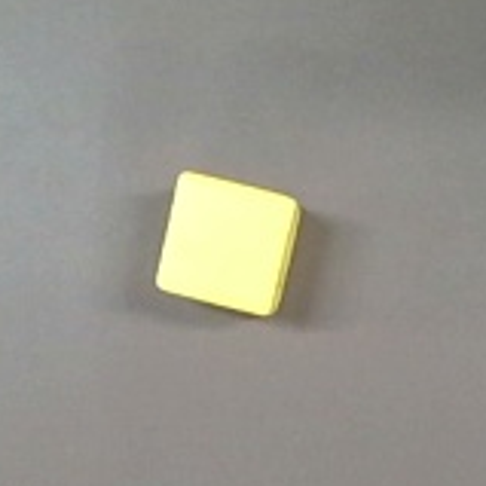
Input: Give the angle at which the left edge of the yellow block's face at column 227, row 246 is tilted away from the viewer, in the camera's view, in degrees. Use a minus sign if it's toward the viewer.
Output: 5
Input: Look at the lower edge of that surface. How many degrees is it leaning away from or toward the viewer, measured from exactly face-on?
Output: 2° toward
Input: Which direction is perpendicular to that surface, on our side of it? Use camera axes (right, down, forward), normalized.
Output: x=-0.07, y=-0.04, z=-1.00
